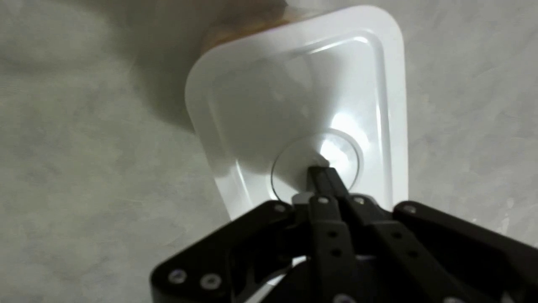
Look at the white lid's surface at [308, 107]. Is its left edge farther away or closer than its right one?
closer
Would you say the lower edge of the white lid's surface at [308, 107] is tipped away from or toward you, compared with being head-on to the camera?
away from me
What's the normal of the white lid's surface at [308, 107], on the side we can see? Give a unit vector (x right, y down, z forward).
[0.12, 0.46, -0.88]
